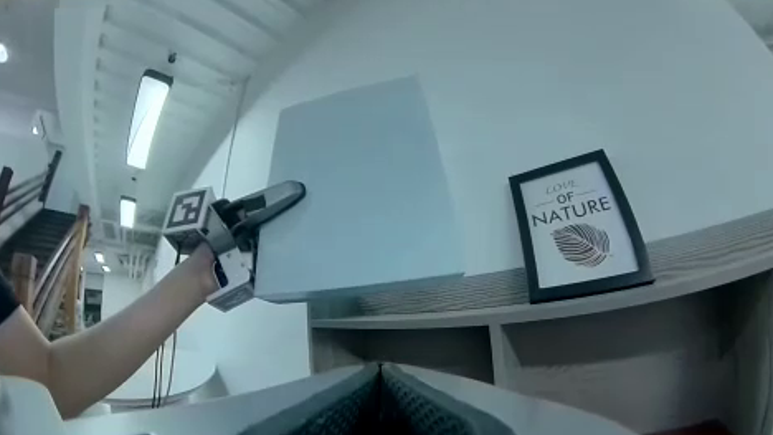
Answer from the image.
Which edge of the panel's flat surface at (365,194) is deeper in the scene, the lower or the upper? upper
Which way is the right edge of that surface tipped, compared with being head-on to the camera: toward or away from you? toward
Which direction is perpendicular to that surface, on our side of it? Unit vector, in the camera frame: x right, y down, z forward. [-0.19, -0.42, -0.89]
